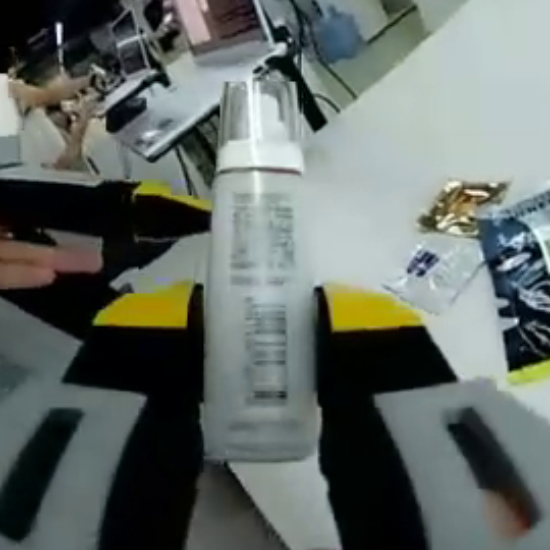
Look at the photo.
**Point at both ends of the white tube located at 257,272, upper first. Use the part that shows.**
258,80 and 257,460

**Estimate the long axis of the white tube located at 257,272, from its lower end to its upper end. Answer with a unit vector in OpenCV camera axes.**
(-0.02, -0.97, 0.26)

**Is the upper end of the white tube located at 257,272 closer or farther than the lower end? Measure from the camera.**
farther

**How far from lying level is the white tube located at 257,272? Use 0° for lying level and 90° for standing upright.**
31°

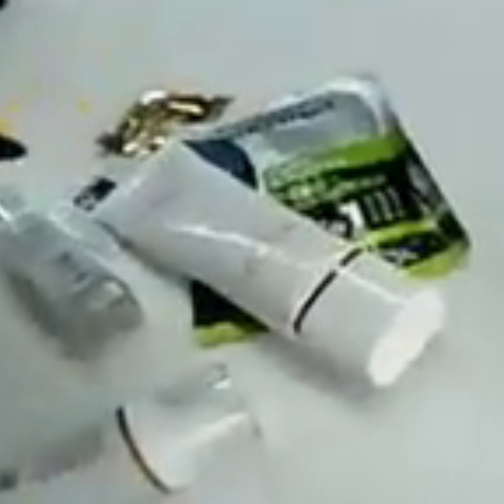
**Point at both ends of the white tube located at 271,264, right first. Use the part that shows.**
429,347 and 118,172

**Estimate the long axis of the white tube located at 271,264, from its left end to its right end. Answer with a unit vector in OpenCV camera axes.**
(0.60, 0.35, -0.72)

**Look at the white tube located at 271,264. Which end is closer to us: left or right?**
right

